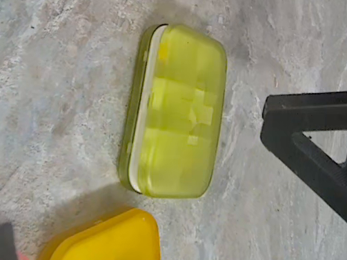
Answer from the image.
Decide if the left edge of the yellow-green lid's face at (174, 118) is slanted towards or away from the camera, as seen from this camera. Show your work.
Normal (right, down, forward): (0.71, 0.12, -0.69)
Result: towards
